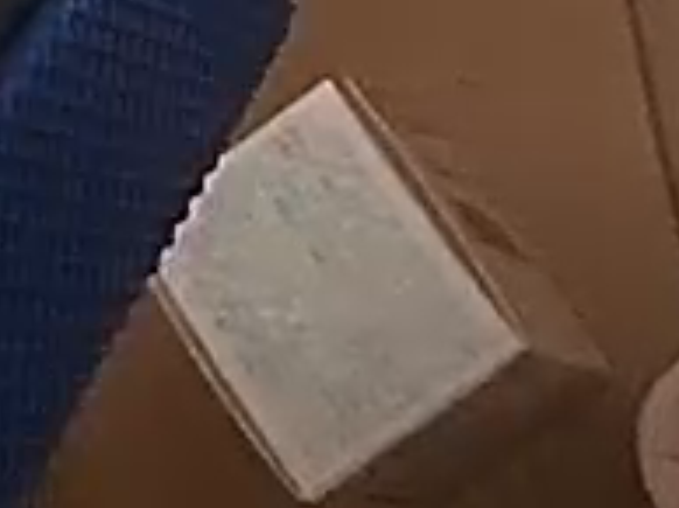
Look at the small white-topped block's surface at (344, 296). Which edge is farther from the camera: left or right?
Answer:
left
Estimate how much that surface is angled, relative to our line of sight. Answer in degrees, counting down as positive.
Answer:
-8
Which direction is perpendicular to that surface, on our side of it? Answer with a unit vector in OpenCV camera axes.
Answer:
[-0.34, -0.15, -0.93]
